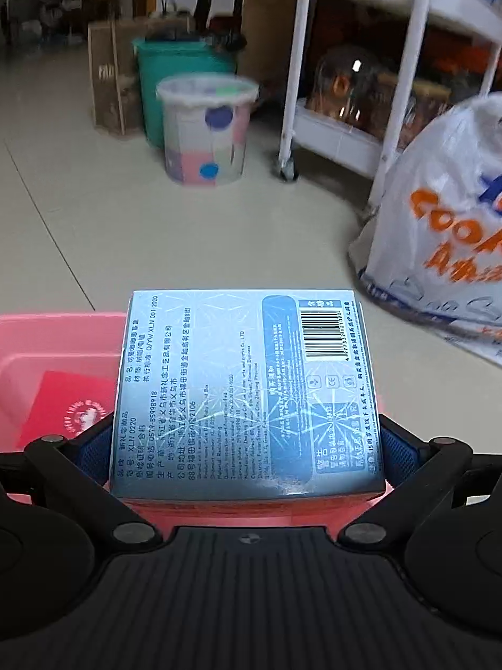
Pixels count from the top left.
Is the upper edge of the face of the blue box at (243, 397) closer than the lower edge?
no
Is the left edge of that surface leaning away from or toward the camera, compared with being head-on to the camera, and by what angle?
toward by 2°
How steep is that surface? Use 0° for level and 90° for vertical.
14°
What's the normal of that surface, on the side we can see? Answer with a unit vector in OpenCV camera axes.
x=0.05, y=-0.46, z=-0.89
